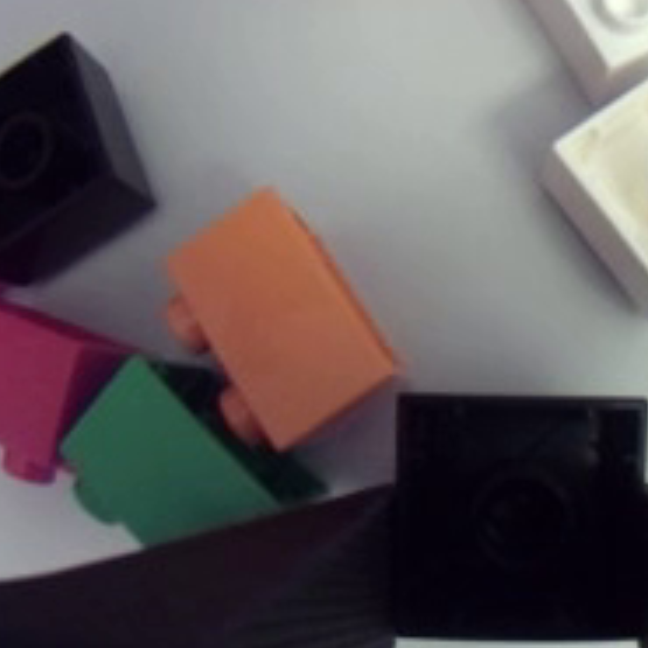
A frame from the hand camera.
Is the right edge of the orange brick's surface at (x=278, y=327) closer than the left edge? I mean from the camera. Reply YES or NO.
YES
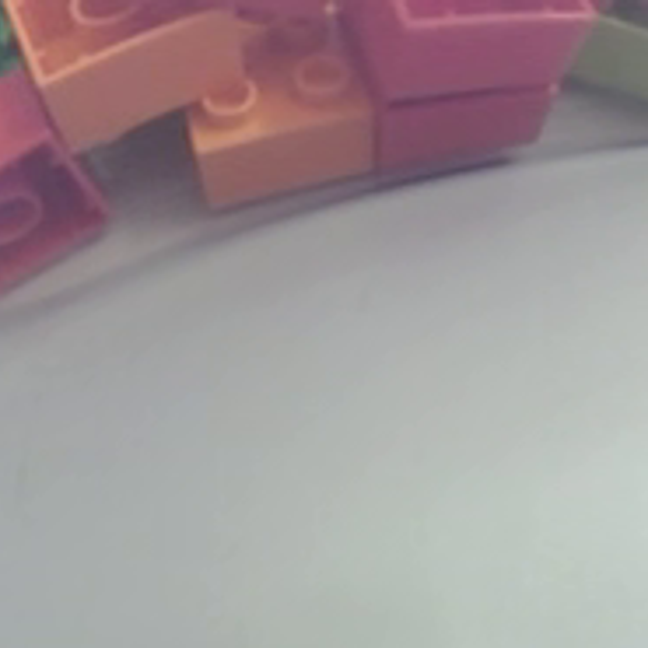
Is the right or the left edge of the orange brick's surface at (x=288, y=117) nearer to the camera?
left
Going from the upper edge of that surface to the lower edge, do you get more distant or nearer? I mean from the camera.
more distant
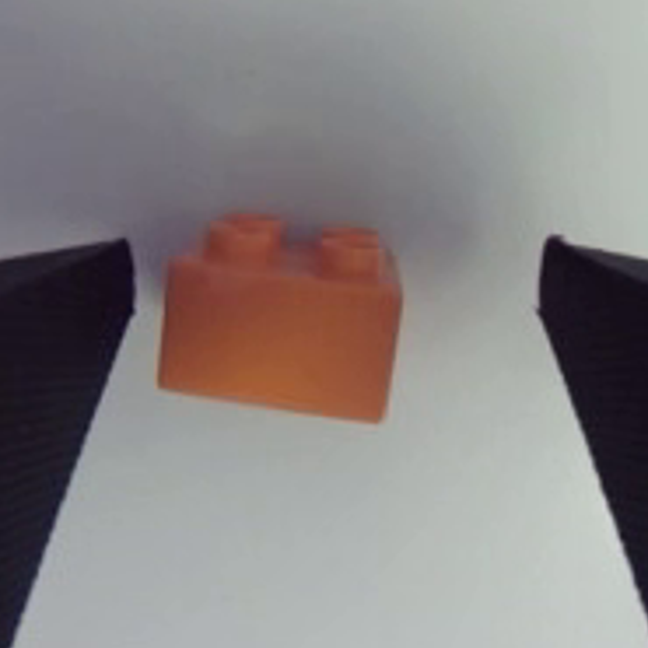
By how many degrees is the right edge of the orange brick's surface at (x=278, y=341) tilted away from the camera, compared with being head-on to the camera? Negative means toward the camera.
-7
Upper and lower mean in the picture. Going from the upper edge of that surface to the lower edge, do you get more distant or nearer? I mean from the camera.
more distant
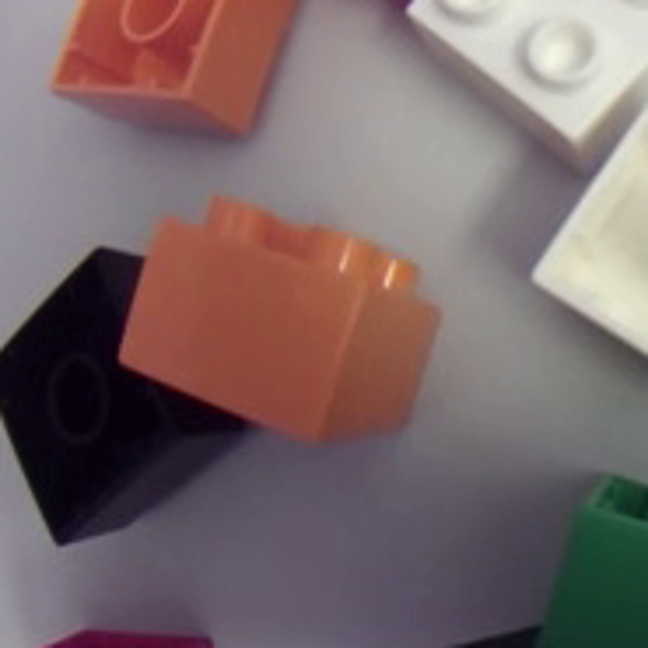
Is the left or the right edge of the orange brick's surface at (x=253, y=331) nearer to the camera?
right
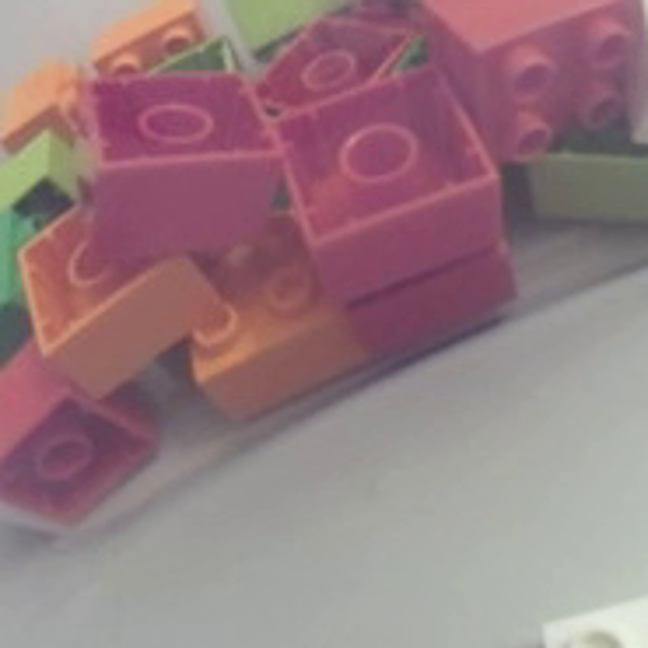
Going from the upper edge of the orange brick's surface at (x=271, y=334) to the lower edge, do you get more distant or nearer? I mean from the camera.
more distant
